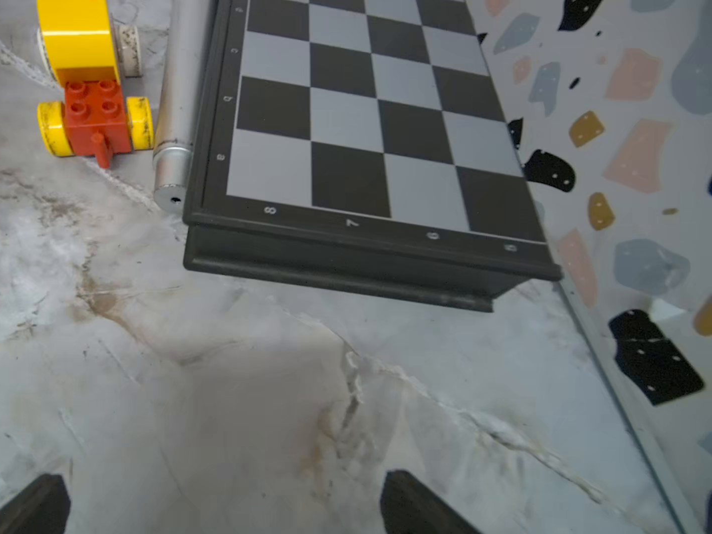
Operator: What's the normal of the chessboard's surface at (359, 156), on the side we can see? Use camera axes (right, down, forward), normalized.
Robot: (0.42, -0.47, -0.77)
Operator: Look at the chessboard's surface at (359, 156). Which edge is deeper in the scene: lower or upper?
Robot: upper
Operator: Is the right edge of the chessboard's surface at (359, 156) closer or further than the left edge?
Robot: further
